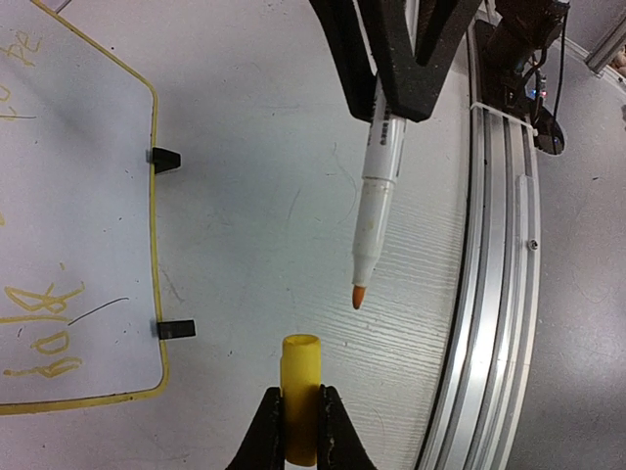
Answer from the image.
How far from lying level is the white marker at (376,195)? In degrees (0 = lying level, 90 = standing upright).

26°.

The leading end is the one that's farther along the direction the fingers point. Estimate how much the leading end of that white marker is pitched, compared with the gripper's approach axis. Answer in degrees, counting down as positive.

-70

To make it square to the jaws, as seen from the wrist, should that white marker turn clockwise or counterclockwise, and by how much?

Turn it 10° counterclockwise.

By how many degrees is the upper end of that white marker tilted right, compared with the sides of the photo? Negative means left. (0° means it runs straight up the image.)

9

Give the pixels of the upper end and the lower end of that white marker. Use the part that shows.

(392,80) and (355,308)

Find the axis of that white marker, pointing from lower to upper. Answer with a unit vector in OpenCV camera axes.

(0.17, -0.98, -0.10)

